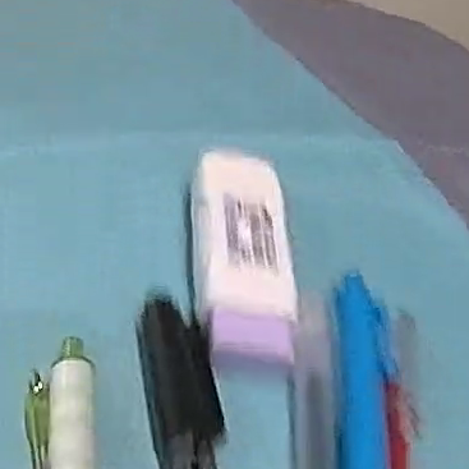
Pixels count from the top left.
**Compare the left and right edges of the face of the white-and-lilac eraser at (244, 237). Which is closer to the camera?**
the left edge

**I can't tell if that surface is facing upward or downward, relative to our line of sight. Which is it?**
upward

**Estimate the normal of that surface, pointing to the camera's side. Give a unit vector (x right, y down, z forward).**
[0.26, -0.74, -0.62]

